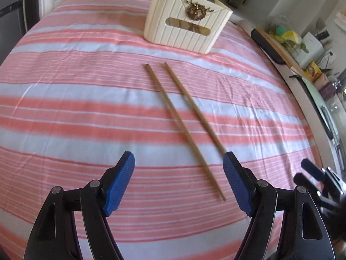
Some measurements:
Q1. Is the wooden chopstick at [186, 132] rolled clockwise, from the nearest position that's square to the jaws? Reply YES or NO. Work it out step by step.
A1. Ends: upper [147, 63]; lower [225, 200]
Axis, lower to upper (right, down, forward): x=-0.46, y=-0.85, z=0.27
Fingers: x=0.02, y=-0.36, z=0.93
Result: NO

